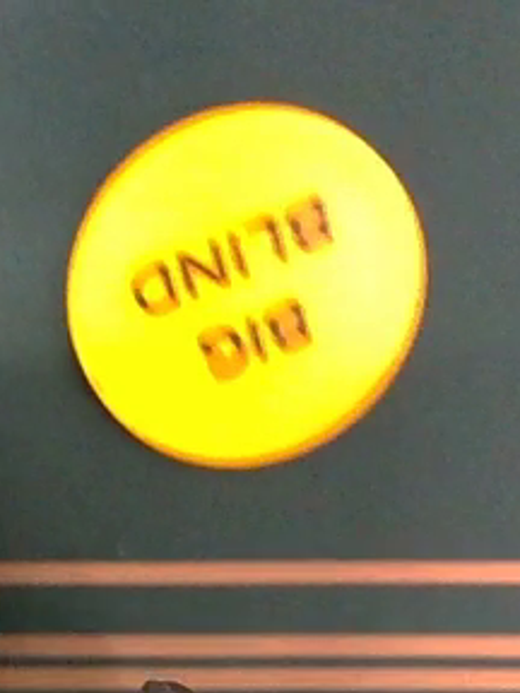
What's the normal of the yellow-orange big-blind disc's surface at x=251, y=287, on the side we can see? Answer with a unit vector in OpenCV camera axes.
[0.26, 0.13, -0.96]
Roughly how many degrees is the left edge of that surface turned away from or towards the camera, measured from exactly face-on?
15° towards
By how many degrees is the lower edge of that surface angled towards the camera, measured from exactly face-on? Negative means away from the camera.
-4
